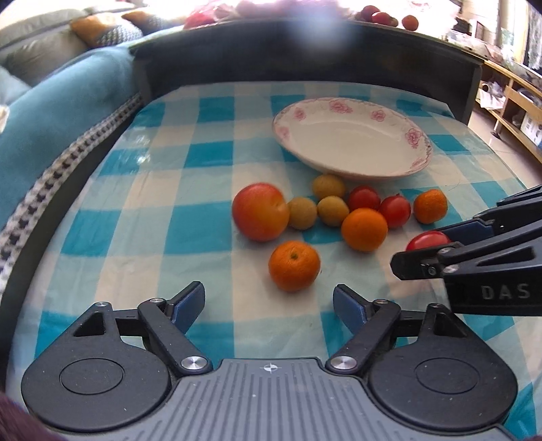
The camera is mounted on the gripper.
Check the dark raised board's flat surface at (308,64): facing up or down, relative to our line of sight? Down.
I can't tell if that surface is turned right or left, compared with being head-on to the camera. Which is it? Right.
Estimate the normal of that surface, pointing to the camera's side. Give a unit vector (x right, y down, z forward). (0.09, 0.75, -0.65)
